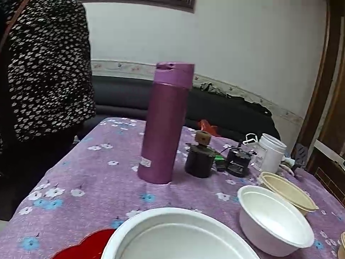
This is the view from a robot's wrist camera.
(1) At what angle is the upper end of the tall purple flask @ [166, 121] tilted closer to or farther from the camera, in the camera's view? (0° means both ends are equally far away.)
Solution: 7° closer
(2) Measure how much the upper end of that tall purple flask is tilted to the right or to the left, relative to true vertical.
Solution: 3° left
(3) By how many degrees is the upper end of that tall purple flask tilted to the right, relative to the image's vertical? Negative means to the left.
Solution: 10
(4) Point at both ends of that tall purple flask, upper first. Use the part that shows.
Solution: [176, 60] and [154, 183]
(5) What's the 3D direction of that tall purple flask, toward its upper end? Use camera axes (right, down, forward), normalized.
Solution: (0.20, -0.97, -0.15)
